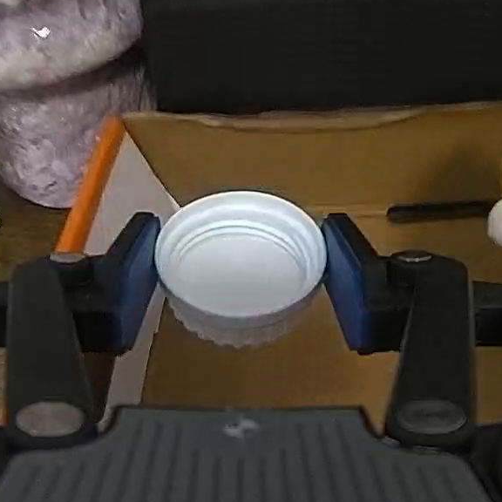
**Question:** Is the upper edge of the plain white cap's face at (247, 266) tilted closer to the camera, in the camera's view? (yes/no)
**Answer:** No

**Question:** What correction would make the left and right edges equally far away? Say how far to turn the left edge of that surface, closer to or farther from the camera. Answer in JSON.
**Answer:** {"turn": "closer", "degrees": 2}

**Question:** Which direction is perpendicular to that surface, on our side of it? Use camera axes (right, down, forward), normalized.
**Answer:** (-0.02, -0.49, -0.87)

